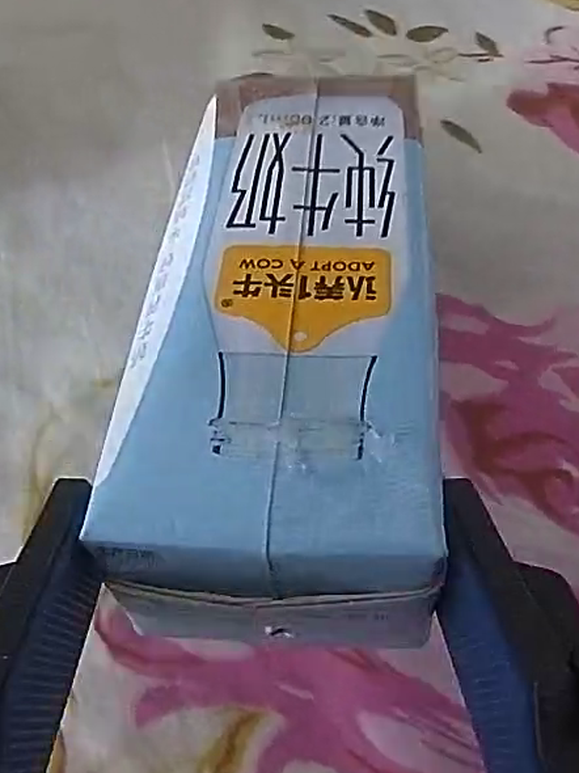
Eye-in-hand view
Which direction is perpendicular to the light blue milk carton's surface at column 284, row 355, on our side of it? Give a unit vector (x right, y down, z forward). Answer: (-0.07, -0.50, -0.86)
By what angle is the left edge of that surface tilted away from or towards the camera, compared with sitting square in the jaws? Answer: Away by 6 deg.
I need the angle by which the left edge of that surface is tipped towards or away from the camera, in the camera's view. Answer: Away by 5 deg.
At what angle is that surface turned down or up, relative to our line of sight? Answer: Up by 32 deg.
